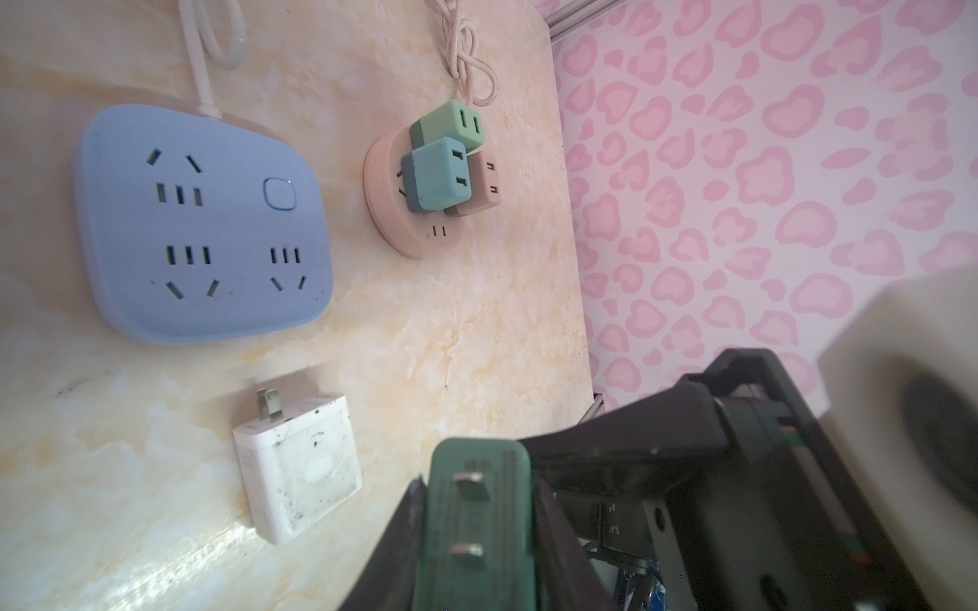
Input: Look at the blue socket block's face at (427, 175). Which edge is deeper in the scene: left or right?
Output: left
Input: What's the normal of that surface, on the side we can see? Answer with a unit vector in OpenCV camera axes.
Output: (-0.49, 0.14, -0.86)
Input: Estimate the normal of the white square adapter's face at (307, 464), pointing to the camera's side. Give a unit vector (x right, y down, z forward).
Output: (0.83, -0.09, -0.55)
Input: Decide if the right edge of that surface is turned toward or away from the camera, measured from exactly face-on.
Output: away
